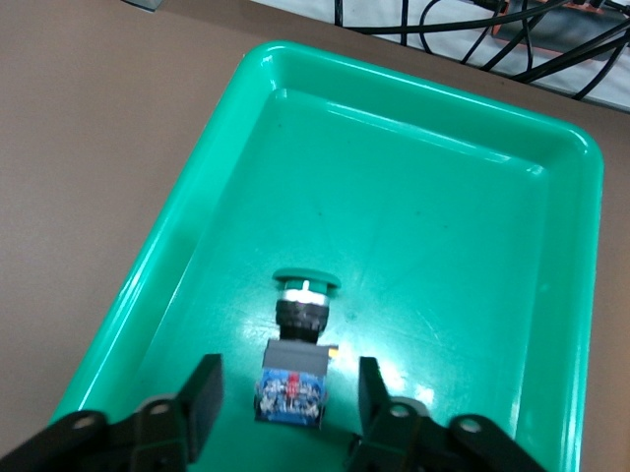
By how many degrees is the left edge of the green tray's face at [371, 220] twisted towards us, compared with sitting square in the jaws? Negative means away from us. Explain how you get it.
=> Normal (right, down, forward): x=0.03, y=-0.34, z=-0.94
Line between the fingertips: x=1.00, y=-0.01, z=0.00
Result: 2
